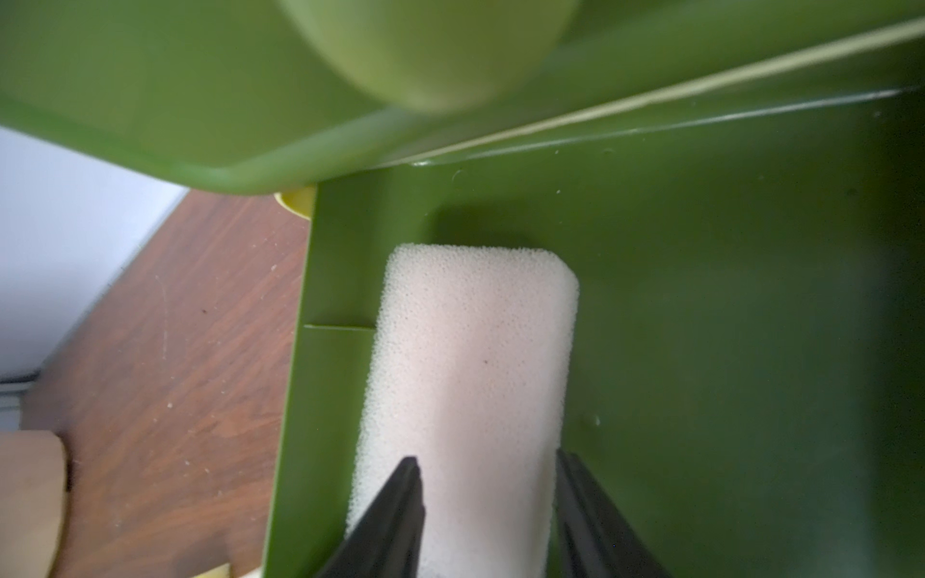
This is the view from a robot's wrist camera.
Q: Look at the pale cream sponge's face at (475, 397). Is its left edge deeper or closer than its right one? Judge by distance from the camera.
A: deeper
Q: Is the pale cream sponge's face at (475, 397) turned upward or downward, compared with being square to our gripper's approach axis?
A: up
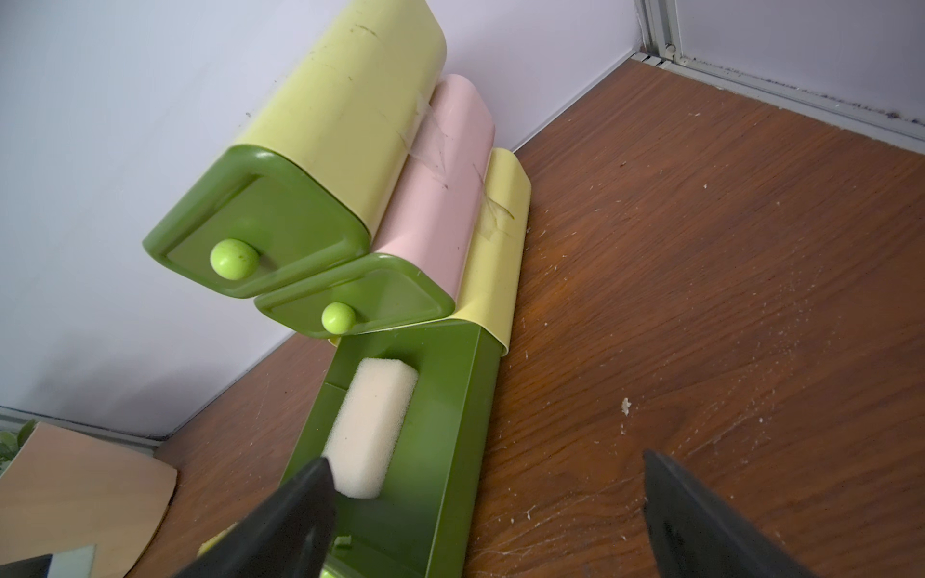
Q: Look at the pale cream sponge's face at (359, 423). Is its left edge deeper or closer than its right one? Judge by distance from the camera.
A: deeper
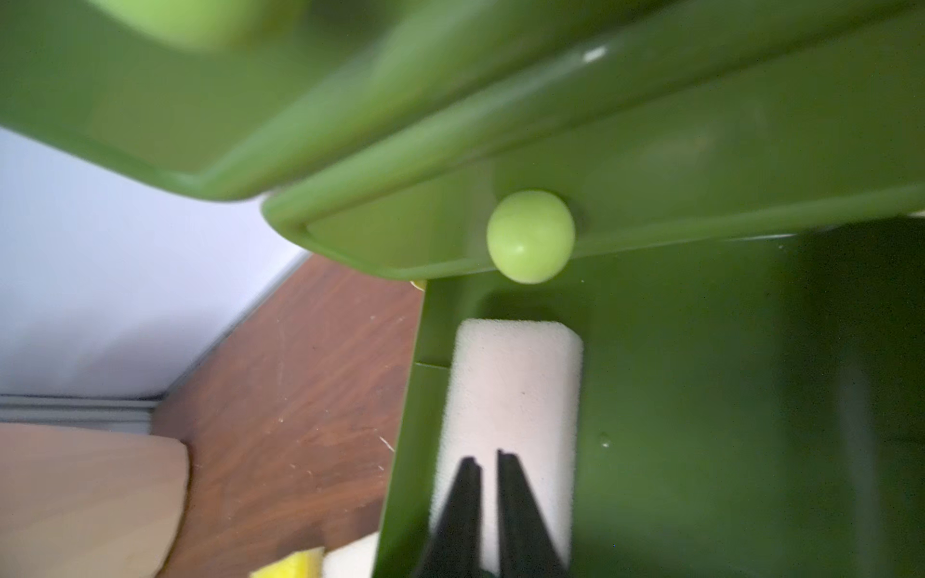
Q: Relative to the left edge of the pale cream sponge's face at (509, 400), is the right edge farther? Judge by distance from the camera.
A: no
